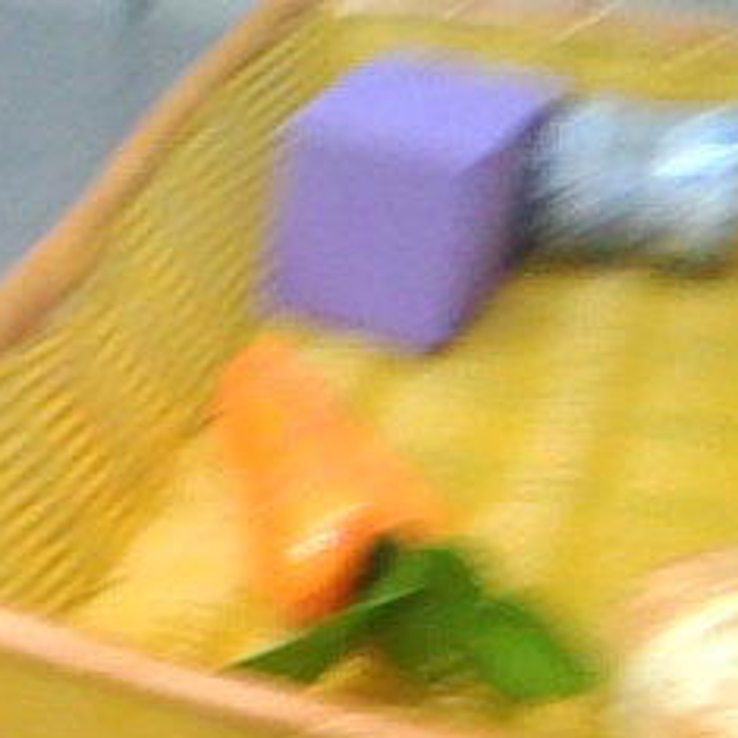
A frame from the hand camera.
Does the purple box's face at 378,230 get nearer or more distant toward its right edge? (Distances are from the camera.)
Nearer.

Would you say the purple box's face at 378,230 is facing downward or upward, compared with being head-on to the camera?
Downward.

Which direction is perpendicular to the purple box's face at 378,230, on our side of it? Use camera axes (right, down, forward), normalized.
(-0.39, 0.40, -0.83)

